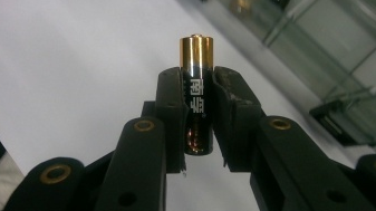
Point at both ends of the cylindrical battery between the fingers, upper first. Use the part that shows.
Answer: (195, 35) and (200, 154)
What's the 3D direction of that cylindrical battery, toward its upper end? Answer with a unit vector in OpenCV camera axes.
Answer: x=-0.04, y=-0.98, z=-0.17
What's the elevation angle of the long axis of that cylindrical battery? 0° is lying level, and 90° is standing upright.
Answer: 16 deg
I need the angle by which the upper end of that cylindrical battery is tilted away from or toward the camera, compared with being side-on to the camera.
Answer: toward the camera by 8 deg
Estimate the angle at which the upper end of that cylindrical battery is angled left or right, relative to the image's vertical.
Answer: left by 2 deg
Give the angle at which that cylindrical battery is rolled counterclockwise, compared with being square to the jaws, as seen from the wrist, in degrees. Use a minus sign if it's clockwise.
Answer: 3
